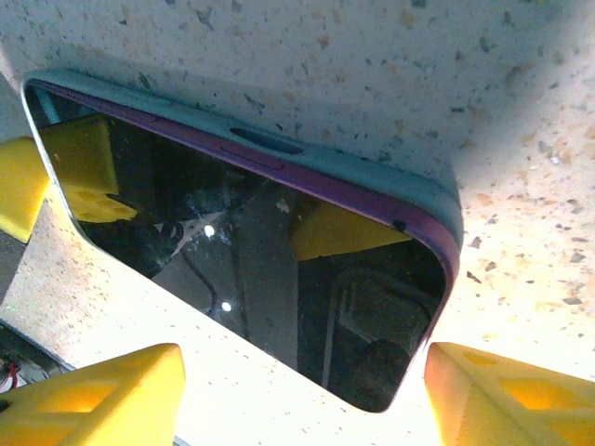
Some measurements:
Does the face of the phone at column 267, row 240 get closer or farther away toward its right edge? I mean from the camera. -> Closer
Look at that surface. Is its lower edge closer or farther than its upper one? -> Farther
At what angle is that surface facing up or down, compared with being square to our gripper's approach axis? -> 8° down
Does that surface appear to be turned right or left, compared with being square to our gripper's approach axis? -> Left
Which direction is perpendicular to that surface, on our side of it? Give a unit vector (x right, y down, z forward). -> [-0.51, 0.49, -0.71]
